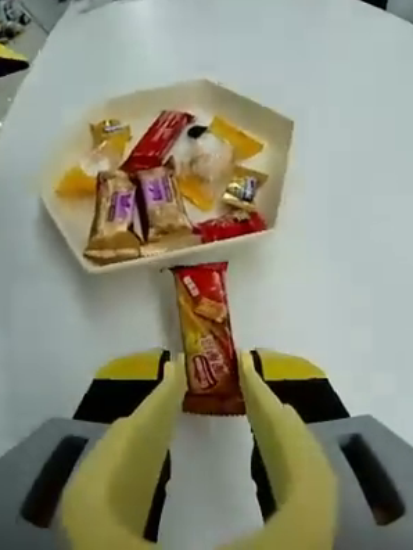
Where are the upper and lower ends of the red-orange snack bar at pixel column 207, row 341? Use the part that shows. column 197, row 264 and column 218, row 417
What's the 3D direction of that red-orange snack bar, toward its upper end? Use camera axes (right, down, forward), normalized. (-0.13, -0.93, 0.36)
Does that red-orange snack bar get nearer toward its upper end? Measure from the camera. No
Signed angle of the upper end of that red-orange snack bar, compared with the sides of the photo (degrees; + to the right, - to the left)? -8
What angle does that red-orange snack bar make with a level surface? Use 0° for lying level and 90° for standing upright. 4°
